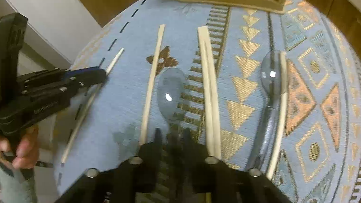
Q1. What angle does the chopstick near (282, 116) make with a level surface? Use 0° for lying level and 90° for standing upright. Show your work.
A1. Ends: upper (282, 51); lower (267, 179)
Axis, lower to upper (right, down, forward): [0.32, -0.91, 0.25]
Up: [-0.23, -0.35, -0.91]
Result: 1 deg.

